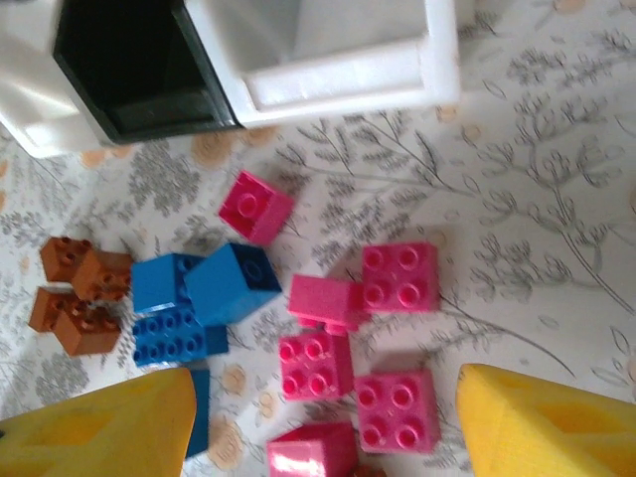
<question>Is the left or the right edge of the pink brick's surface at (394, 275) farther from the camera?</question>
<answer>Left.</answer>
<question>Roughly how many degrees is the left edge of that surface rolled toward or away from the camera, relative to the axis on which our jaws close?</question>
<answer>28 degrees away.</answer>
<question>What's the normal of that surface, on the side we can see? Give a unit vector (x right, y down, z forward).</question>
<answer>(-0.48, -0.16, -0.86)</answer>
